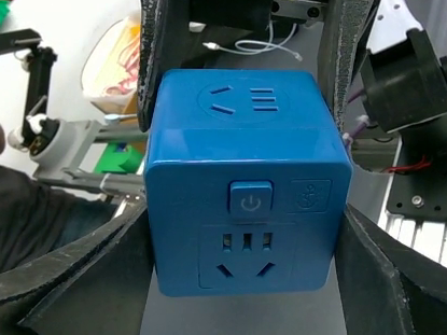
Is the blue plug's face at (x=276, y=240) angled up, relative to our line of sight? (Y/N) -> N
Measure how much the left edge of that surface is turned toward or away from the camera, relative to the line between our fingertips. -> Toward by 5°.
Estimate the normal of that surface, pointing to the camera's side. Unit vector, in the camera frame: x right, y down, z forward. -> [0.01, 0.60, -0.80]
